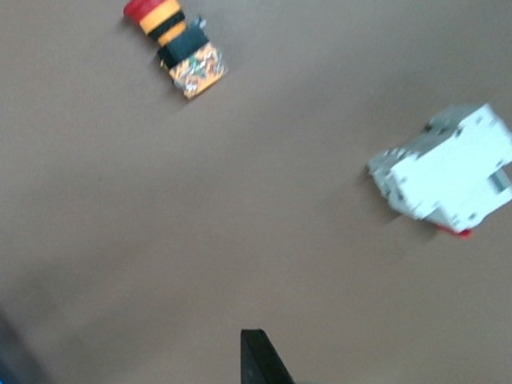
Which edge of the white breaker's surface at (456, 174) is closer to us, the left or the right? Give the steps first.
Normal (right, down, forward): (0.23, 0.18, -0.96)
Result: left
